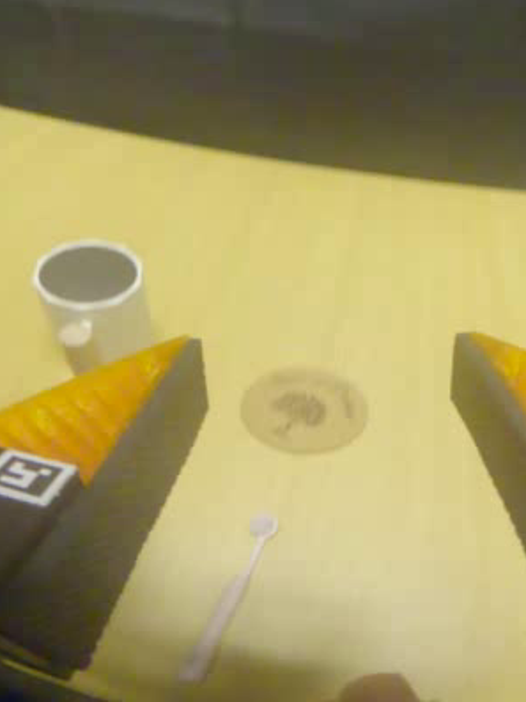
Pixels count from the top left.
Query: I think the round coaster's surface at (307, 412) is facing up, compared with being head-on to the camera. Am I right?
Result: yes
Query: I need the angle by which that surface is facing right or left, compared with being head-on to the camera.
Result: 6° right
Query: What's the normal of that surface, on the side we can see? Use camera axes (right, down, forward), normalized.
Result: [0.04, -0.63, -0.78]
